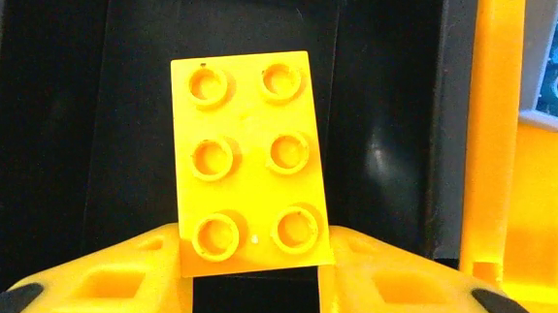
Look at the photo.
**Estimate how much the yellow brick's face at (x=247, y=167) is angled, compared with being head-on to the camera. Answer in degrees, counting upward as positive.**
0

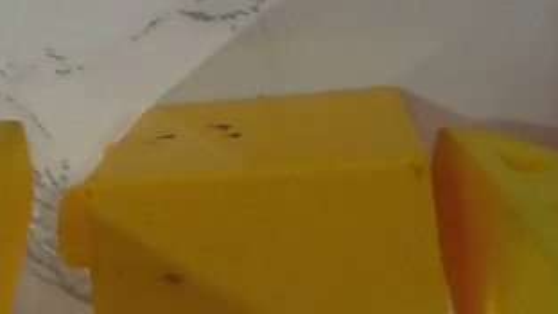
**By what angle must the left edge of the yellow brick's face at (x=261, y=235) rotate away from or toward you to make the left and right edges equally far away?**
Turn it toward me by 3 degrees.

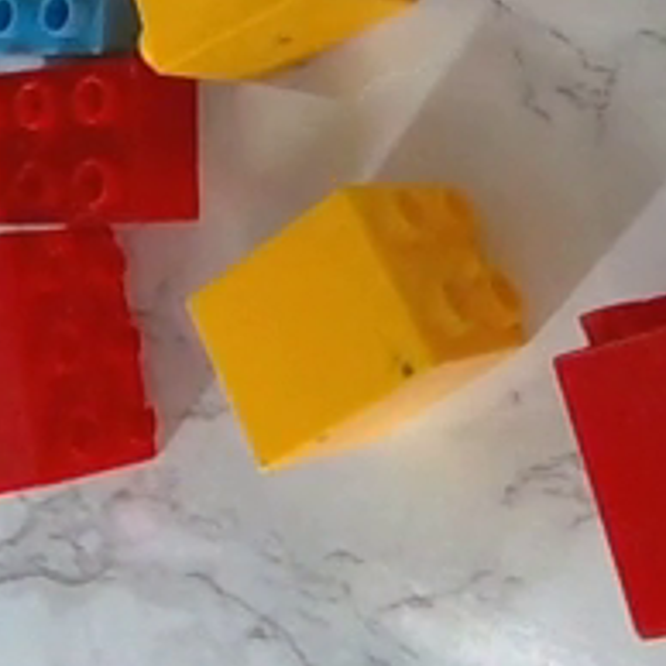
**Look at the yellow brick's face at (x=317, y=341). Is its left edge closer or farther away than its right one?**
Farther away.

